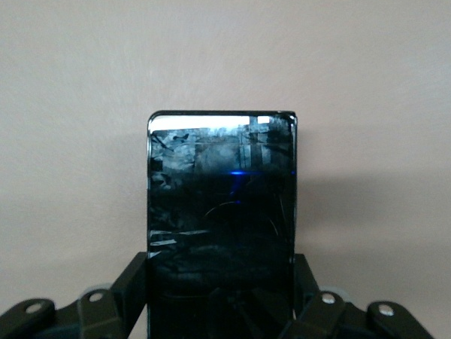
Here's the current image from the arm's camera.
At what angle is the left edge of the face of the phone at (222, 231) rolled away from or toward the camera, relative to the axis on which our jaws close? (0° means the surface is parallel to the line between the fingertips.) 1 degree toward
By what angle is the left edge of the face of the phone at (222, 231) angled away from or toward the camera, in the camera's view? 2 degrees away
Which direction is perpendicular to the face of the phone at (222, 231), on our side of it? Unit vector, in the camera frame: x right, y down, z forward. (-0.03, 0.05, -1.00)
